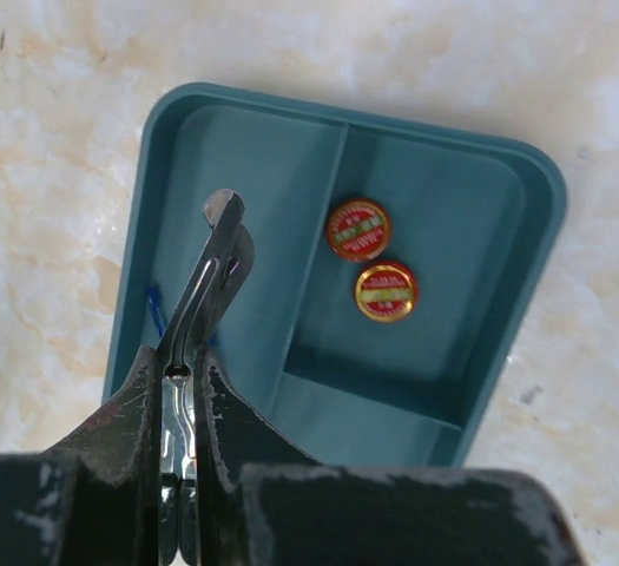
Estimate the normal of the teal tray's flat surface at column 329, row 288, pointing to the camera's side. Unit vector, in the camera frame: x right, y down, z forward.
x=-0.09, y=0.23, z=-0.97
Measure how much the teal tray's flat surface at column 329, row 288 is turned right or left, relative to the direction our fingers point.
left by 21°
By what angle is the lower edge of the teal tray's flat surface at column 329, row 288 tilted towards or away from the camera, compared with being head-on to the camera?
away by 14°
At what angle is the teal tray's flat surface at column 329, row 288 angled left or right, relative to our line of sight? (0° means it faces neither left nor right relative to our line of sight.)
left by 3°
